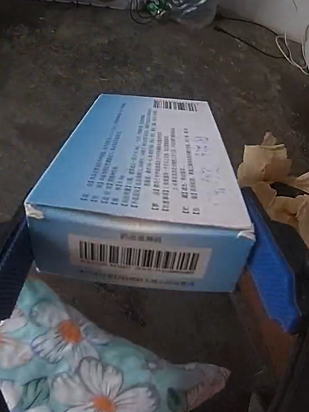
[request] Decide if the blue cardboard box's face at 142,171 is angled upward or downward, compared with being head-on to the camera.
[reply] Upward.
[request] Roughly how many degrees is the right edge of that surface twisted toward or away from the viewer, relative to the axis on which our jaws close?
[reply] 3 degrees away from the viewer.
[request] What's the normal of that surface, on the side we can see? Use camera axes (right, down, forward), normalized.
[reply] (0.10, -0.78, -0.61)
